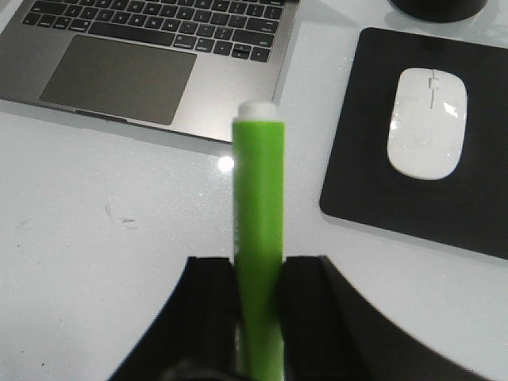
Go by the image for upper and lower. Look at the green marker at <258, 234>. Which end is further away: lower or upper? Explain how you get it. Ends: upper <257, 102>; lower <259, 380>
Axis, lower to upper (right, down, forward): (-0.01, -0.98, -0.18)
Result: Lower.
